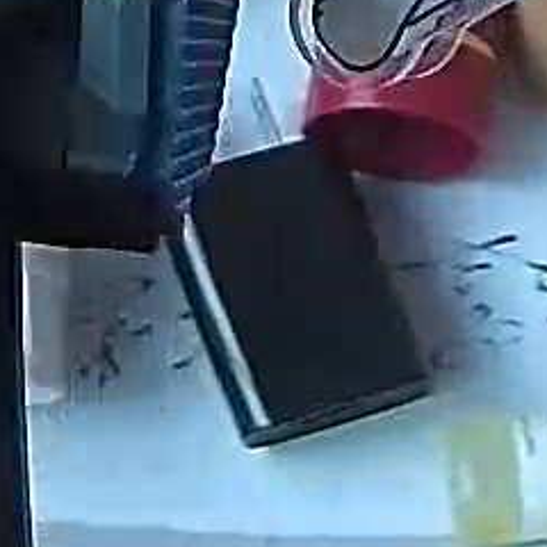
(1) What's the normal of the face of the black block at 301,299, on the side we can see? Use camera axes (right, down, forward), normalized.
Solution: [0.08, -0.19, -0.98]
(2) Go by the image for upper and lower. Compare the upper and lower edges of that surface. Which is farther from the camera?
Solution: The upper edge.
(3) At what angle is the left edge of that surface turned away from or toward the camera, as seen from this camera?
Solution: Toward the camera by 6°.
